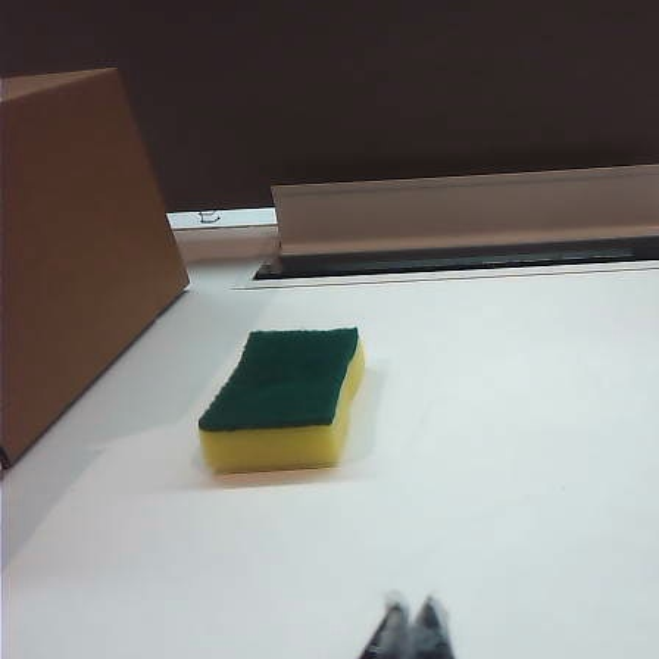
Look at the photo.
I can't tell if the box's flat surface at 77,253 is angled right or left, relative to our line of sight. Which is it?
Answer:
right
